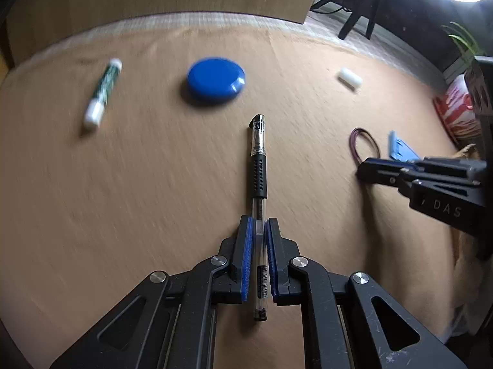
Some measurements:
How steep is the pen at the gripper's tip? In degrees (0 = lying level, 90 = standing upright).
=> 2 degrees.
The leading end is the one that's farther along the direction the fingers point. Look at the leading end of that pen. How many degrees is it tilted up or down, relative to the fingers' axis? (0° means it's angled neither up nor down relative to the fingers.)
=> Up by 56 degrees.
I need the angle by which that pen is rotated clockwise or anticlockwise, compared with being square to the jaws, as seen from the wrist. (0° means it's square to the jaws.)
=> Anticlockwise by 1 degree.
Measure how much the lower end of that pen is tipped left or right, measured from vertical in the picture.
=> Right by 1 degree.
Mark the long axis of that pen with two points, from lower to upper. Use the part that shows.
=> <261, 320> and <257, 114>
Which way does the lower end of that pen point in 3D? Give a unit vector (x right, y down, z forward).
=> x=0.00, y=0.97, z=-0.26
